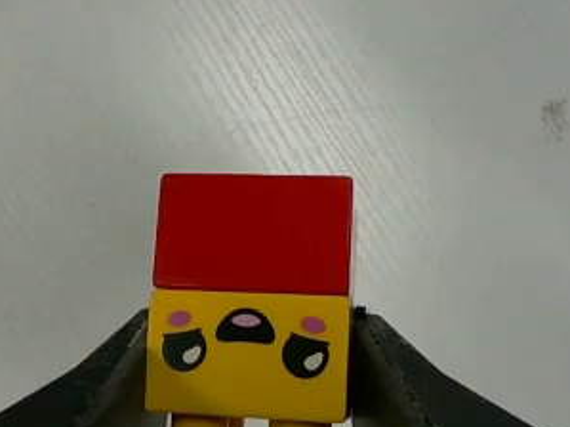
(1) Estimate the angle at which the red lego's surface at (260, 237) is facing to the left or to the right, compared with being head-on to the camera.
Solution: 5 degrees left
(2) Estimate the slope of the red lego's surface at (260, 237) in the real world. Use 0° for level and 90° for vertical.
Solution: 7 degrees
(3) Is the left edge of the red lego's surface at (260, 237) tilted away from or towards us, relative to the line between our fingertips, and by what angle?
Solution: 4 degrees away
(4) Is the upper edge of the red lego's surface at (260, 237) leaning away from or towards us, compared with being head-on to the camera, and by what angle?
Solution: 10 degrees away
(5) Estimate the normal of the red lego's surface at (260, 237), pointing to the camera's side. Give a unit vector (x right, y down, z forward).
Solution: [-0.06, -0.20, -0.98]
